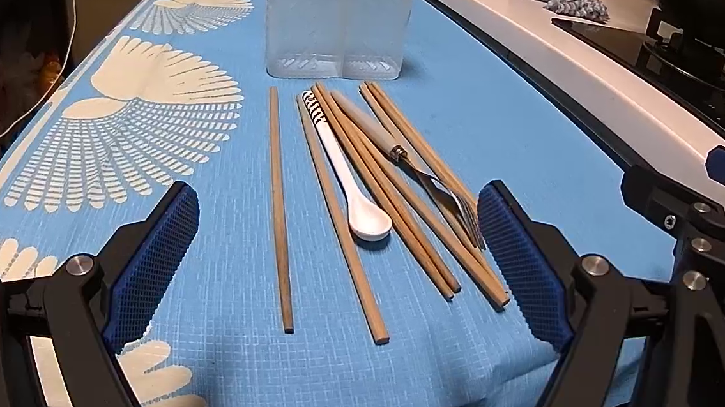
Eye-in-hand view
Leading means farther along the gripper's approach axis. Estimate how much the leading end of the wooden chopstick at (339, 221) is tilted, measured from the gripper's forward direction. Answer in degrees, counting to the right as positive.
-13
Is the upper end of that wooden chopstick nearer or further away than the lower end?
Further away.
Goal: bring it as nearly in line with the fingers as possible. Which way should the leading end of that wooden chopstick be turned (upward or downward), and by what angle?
Turn it down by 10 degrees.
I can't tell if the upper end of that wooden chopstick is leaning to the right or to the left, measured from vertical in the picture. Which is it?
Left.
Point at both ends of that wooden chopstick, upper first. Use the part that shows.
(298, 95) and (383, 344)
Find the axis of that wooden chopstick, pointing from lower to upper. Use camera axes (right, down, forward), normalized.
[-0.28, -0.67, 0.68]
